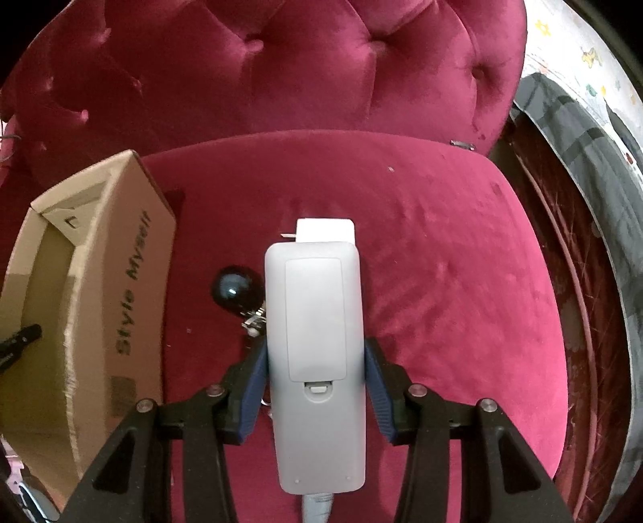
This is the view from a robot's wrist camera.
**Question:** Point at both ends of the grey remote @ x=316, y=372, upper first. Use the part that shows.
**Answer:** x=310, y=218 and x=323, y=522

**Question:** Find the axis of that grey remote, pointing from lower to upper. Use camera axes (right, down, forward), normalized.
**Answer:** x=-0.05, y=-0.97, z=0.23

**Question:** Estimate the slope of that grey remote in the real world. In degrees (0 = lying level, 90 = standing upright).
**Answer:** 12 degrees.

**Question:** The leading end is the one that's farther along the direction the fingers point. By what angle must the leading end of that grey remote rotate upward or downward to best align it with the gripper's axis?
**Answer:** Turn it down by 66 degrees.

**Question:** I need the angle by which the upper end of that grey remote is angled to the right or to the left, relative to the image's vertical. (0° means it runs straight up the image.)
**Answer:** Left by 3 degrees.

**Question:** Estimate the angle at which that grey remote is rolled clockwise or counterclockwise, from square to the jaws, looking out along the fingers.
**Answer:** CCW by 3 degrees.

